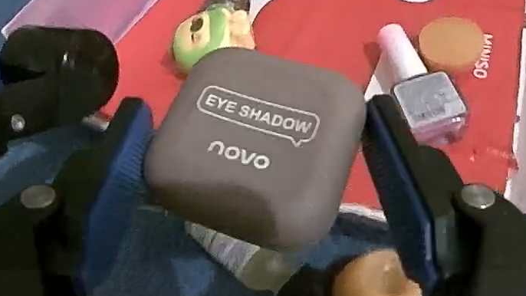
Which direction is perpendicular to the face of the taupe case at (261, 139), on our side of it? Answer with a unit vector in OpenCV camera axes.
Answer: (-0.08, -0.44, -0.89)
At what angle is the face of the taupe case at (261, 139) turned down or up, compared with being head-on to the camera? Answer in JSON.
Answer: {"direction": "up", "degrees": 27}
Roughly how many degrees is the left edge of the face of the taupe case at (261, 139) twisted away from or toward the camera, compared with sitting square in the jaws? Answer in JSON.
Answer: {"direction": "away", "degrees": 5}
